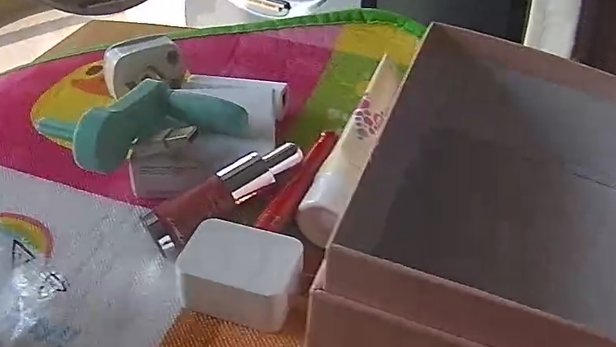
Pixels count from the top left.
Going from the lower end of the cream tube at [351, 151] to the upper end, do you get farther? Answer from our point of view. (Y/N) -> Y
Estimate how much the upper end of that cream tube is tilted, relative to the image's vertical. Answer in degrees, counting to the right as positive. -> 25
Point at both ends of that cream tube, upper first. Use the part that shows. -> [394, 59] and [307, 243]
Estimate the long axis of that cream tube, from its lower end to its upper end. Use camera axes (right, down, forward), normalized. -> (0.34, -0.62, 0.70)
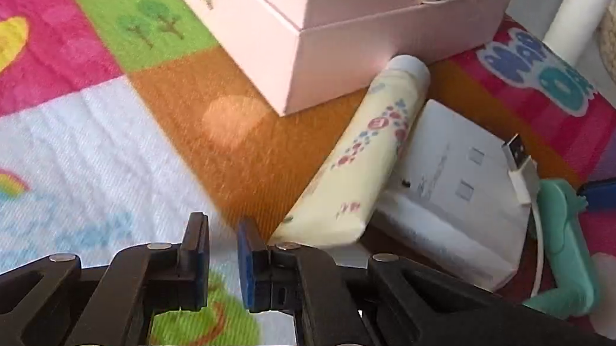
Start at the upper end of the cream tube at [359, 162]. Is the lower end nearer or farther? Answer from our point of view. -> nearer
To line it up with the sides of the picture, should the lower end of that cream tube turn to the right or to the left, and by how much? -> turn it 30 degrees right
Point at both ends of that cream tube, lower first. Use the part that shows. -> [296, 262] and [416, 57]
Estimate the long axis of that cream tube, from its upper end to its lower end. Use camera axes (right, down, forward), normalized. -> (-0.46, 0.66, -0.60)
